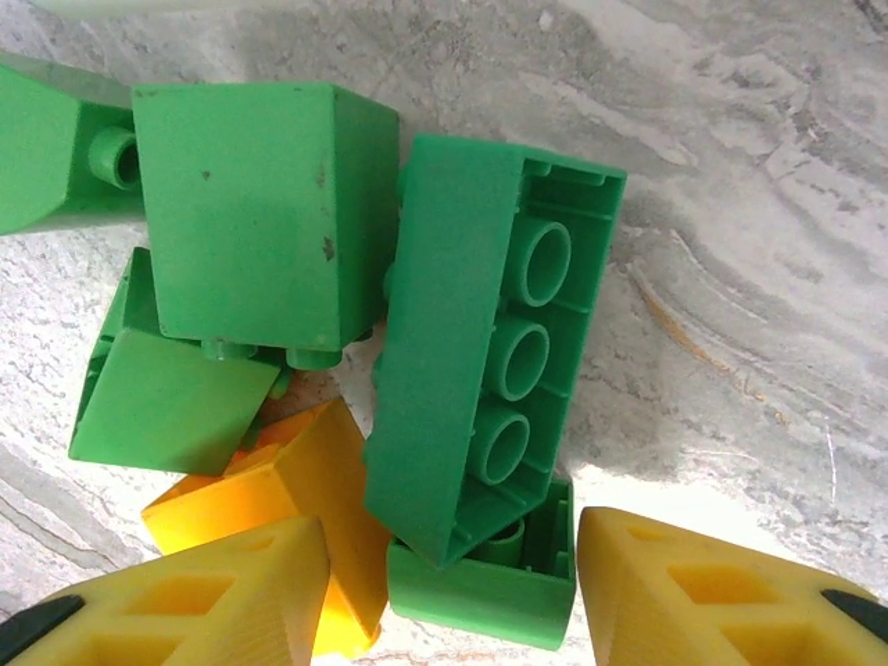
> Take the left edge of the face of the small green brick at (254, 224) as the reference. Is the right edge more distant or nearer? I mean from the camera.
Nearer
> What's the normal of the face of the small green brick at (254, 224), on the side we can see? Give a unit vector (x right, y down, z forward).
[-0.20, 0.26, -0.94]
